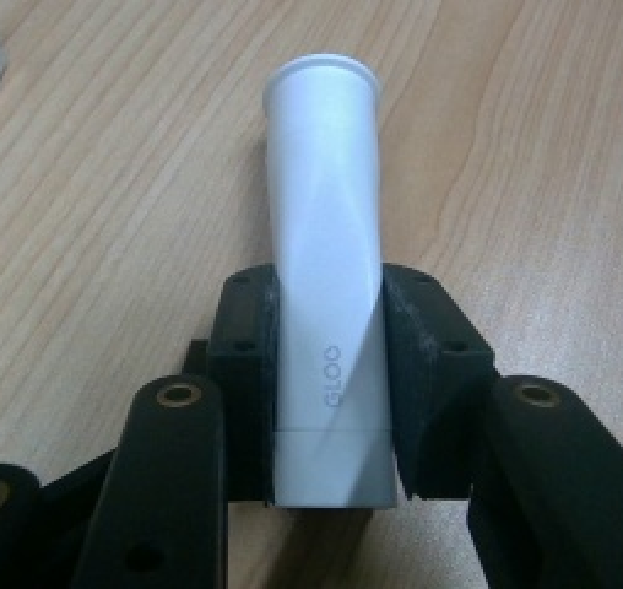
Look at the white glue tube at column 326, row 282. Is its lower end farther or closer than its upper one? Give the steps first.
Ends: lower column 335, row 507; upper column 316, row 54
Axis, upper to lower (right, down, forward): [0.03, 0.95, -0.31]
Result: closer

